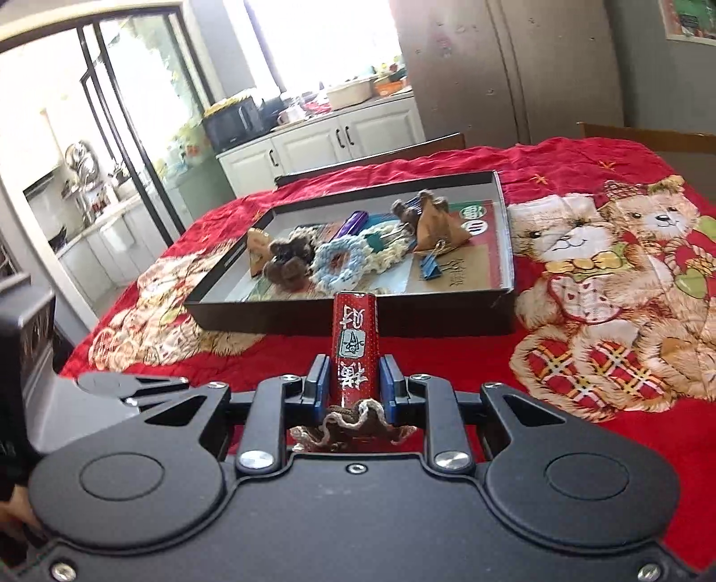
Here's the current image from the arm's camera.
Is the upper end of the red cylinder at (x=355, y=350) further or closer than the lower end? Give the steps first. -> Ends: upper (x=355, y=292); lower (x=356, y=408)
Axis, lower to upper (right, down, forward): (-0.01, -0.73, 0.69)
Result: Further.
